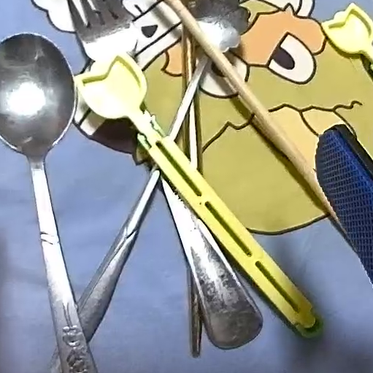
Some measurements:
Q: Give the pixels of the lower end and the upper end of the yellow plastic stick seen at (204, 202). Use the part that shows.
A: (317, 333) and (95, 63)
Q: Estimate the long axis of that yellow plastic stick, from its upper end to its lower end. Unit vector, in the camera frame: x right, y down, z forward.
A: x=0.62, y=0.78, z=-0.04
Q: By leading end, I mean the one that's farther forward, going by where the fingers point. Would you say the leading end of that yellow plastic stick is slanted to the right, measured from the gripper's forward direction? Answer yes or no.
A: No
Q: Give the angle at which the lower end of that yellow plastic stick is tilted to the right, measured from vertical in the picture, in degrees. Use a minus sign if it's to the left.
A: 39
